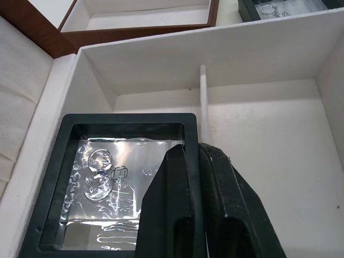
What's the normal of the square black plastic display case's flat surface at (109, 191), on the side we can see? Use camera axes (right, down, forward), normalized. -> x=0.00, y=-0.48, z=-0.88
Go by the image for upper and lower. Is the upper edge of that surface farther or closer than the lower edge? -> farther
